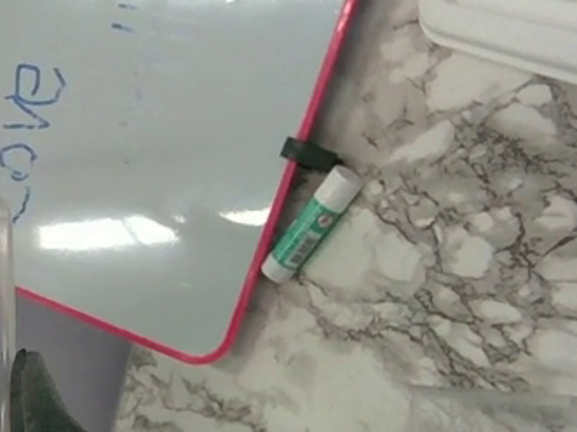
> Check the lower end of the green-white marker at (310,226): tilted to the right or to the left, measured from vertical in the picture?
Left
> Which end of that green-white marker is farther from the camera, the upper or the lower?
Lower
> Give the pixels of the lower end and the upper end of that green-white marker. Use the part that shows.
(270,280) and (351,170)
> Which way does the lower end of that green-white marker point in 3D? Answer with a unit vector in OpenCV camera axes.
x=-0.52, y=0.77, z=0.37
